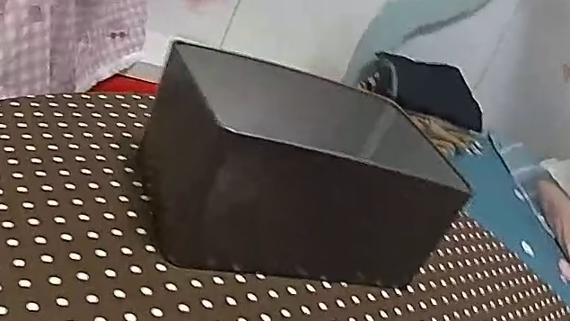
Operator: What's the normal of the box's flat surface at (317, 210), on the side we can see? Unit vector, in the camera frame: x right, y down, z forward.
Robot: (0.33, 0.55, -0.77)
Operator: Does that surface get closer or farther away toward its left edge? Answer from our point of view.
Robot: closer
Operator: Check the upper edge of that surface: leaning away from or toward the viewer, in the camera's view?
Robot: toward
